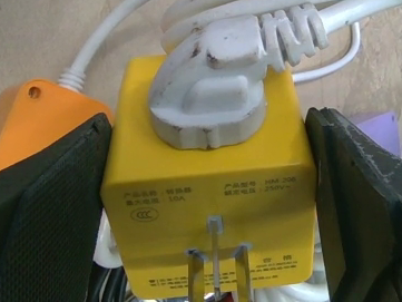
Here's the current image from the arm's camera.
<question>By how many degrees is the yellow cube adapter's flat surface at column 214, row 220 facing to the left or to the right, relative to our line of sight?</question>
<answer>to the right by 4°</answer>
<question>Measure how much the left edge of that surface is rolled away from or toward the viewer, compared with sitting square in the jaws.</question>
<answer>toward the viewer by 5°</answer>
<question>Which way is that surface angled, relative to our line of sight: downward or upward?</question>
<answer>downward</answer>
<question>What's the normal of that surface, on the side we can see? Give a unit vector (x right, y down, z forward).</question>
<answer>[0.02, 0.63, -0.78]</answer>
